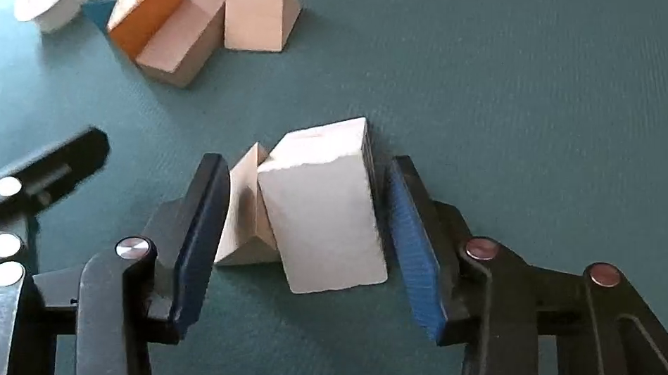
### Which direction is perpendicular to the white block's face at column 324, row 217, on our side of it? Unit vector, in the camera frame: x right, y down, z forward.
x=0.01, y=0.56, z=-0.83

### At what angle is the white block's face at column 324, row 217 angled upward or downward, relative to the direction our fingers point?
1° down.

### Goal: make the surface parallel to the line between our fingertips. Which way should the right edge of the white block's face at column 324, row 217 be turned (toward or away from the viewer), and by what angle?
Turn it 3° away from the viewer.

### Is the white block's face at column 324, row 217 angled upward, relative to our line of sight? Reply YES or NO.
NO

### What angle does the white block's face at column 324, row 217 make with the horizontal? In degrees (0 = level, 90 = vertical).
59°.

